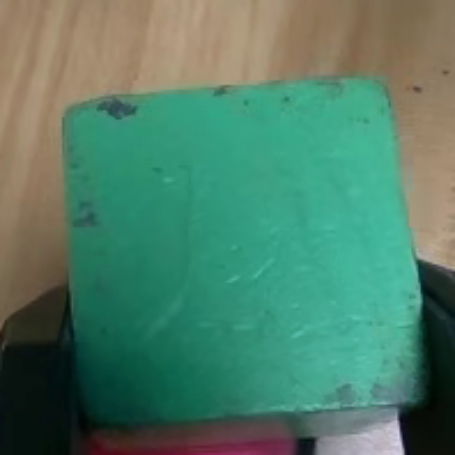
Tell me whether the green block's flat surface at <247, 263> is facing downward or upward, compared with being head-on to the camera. Upward
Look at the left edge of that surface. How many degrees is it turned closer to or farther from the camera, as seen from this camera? Closer to the camera by 4°
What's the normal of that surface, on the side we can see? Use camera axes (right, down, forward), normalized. x=0.04, y=-0.34, z=-0.94
